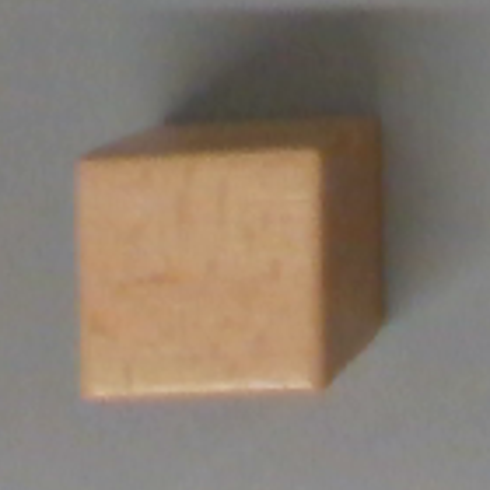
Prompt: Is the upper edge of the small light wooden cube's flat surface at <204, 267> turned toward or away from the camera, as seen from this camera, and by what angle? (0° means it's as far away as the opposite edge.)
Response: 12° toward the camera

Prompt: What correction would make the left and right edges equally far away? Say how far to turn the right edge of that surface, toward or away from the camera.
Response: turn it 18° away from the camera

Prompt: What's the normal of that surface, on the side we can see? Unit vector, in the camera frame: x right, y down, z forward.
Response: x=-0.29, y=0.18, z=-0.94

